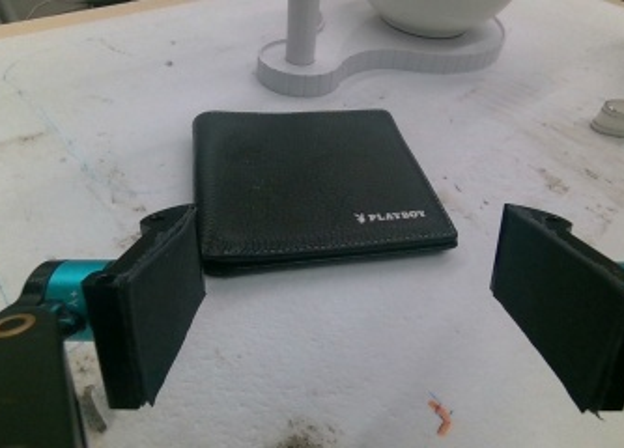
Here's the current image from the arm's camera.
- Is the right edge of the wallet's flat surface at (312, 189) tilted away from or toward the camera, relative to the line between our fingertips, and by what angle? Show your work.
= Normal (right, down, forward): x=0.09, y=-0.65, z=-0.75
Line between the fingertips: x=1.00, y=0.00, z=0.00
Result: away from the camera by 5°
